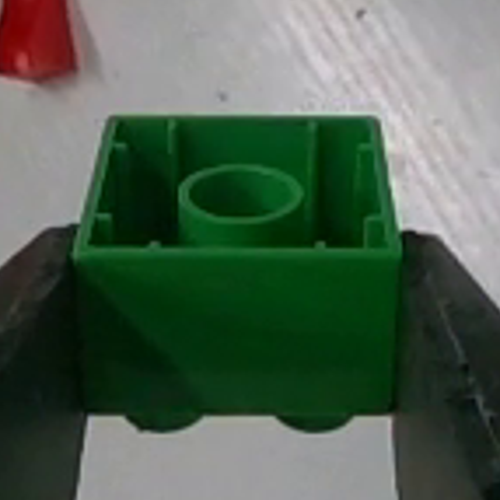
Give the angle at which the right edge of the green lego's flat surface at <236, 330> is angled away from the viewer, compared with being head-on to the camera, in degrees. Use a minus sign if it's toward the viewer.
-4
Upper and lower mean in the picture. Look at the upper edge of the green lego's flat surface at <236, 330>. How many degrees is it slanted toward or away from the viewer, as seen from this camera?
toward the viewer by 37°
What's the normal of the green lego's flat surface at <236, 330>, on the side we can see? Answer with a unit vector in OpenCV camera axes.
(-0.04, 0.55, -0.84)
